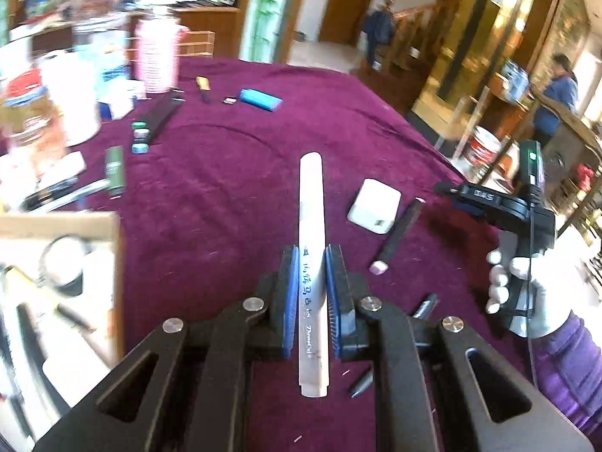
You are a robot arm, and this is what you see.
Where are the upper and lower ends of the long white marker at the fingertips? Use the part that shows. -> x=311, y=152 and x=314, y=397
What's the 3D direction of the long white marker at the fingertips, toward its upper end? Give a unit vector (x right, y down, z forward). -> [0.01, -0.91, 0.41]
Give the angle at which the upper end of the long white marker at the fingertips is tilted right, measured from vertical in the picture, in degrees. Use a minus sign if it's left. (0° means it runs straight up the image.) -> -1
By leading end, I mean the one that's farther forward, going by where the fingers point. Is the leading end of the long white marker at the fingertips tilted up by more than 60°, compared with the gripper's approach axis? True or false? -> false
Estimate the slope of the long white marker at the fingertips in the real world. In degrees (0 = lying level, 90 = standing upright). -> 15°
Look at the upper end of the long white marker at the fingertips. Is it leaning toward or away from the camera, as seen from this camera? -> away from the camera
